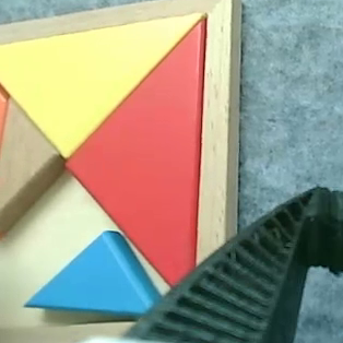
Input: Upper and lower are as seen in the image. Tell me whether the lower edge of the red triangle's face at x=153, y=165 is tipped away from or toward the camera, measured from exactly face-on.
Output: toward
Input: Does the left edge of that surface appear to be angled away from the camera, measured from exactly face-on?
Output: yes
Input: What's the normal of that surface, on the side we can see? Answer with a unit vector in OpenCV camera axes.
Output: x=-0.50, y=-0.19, z=-0.84
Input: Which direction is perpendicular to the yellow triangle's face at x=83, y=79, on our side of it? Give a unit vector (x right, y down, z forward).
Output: x=-0.51, y=-0.20, z=-0.84
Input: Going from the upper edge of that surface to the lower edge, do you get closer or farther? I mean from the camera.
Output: closer
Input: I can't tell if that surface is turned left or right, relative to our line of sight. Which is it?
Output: left
